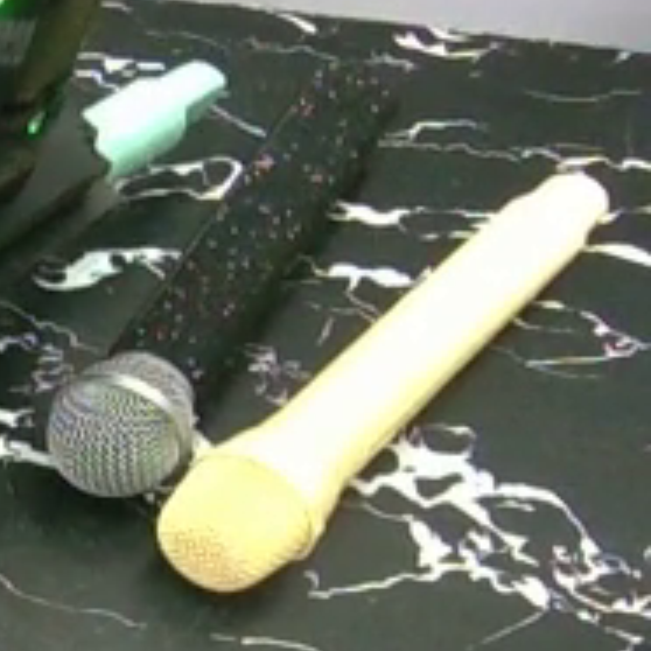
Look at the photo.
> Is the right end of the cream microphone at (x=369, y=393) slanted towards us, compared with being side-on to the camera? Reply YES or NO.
NO
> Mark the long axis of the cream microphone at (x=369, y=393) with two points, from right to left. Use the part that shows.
(x=590, y=178) and (x=183, y=575)
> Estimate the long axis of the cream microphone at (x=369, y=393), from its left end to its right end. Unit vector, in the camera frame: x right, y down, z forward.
[0.47, -0.50, 0.73]
